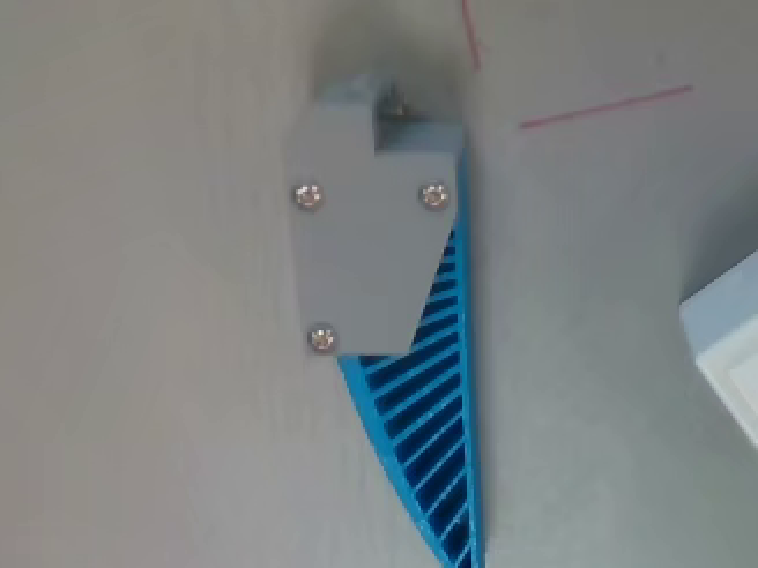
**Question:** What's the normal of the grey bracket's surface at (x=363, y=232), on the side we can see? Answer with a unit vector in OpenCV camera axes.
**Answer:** x=-0.09, y=0.27, z=-0.96

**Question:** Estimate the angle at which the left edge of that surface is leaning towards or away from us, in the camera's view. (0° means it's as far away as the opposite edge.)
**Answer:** 6° away.

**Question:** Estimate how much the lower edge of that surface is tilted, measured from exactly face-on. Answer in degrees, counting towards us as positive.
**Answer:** -14

